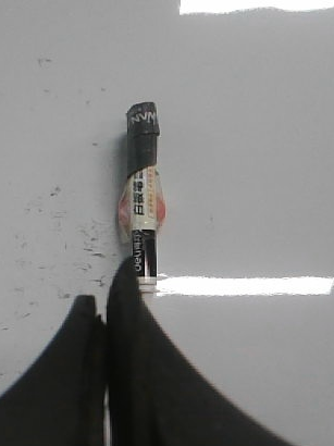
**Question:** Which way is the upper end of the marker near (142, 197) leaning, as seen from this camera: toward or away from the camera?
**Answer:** Away.

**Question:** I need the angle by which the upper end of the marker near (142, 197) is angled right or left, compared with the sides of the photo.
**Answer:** 0 deg.

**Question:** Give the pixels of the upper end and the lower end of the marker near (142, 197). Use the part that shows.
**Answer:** (142, 102) and (142, 292)

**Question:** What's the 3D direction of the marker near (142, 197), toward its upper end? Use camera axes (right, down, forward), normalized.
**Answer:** [-0.01, -0.99, 0.13]

